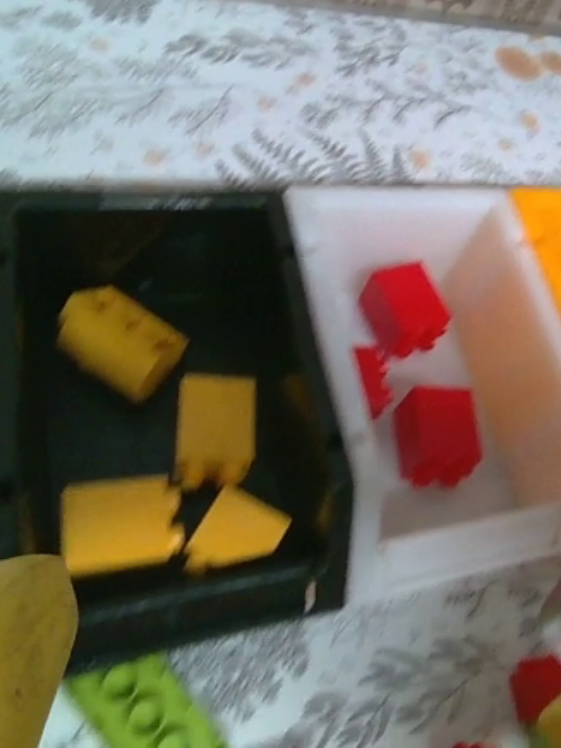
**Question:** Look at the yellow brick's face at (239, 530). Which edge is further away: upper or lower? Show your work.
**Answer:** Normal (right, down, forward): x=0.16, y=-0.45, z=-0.88
Result: upper

